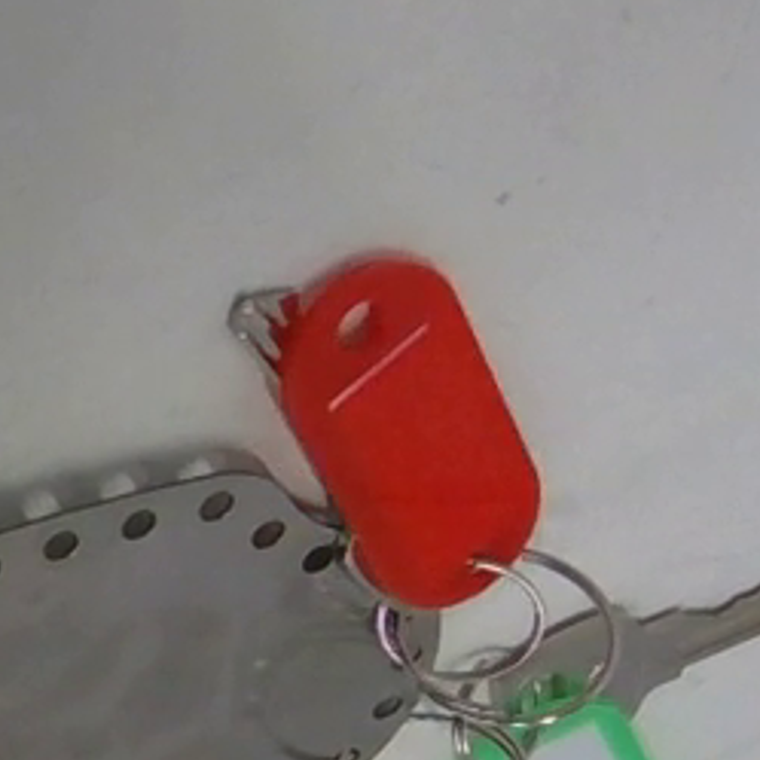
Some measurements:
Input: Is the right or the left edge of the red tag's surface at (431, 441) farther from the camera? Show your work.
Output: Normal (right, down, forward): [0.59, 0.34, -0.73]
Result: The right edge
